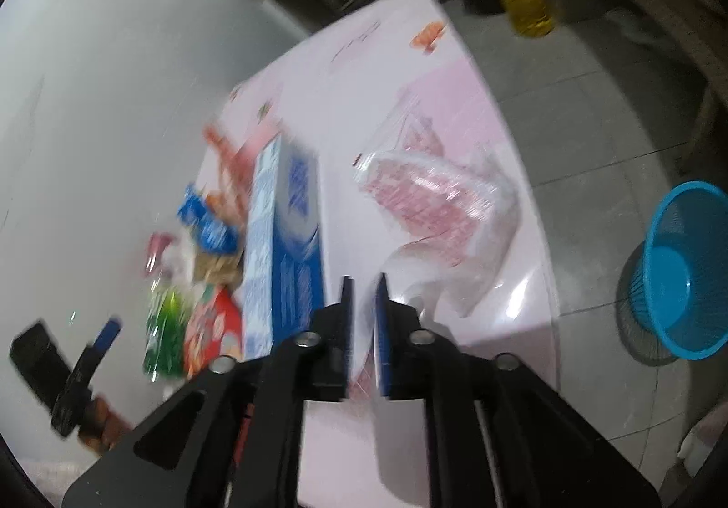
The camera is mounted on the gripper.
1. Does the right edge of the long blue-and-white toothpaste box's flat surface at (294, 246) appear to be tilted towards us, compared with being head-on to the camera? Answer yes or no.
No.
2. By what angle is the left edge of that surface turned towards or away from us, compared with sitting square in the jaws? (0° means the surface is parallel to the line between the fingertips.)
Towards us by 48°.
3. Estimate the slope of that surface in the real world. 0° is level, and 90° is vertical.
86°.
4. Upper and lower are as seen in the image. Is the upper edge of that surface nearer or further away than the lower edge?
Further away.
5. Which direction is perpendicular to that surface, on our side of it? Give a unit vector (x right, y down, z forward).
(0.75, -0.37, -0.55)
